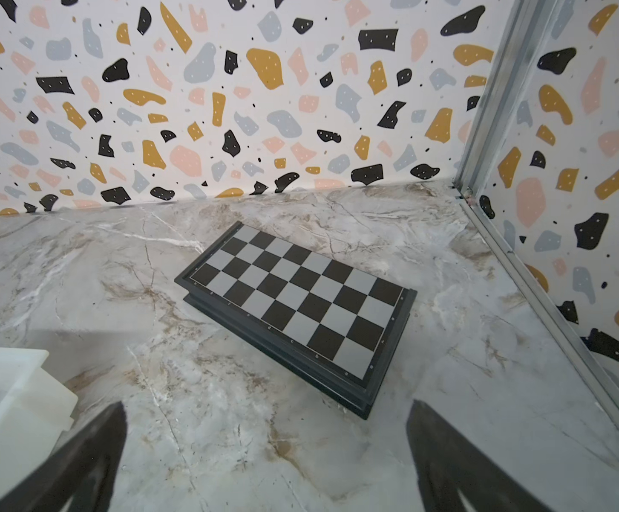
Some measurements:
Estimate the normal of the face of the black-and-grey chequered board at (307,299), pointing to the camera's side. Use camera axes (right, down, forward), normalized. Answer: (-0.03, -0.72, -0.70)
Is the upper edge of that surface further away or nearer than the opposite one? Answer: further away
